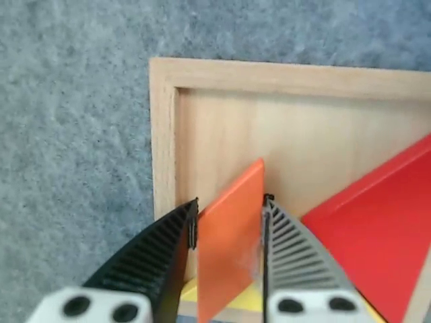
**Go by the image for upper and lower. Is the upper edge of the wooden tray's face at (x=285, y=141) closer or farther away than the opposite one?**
closer

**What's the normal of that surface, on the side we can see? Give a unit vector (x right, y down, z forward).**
[-0.15, 0.36, -0.92]

